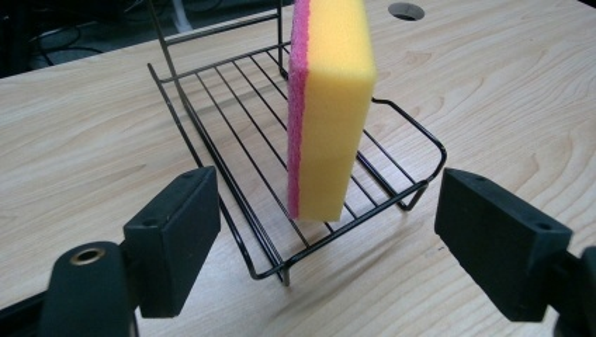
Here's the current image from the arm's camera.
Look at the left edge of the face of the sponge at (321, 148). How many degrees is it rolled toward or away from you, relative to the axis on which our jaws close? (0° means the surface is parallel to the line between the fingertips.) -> 2° away
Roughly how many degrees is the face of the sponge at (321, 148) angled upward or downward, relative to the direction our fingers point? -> 36° down
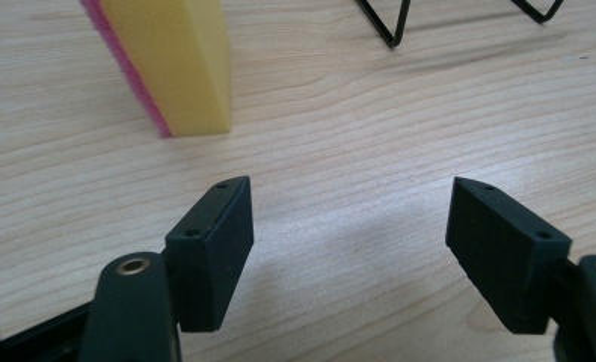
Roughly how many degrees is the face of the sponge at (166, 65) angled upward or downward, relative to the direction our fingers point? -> 41° down
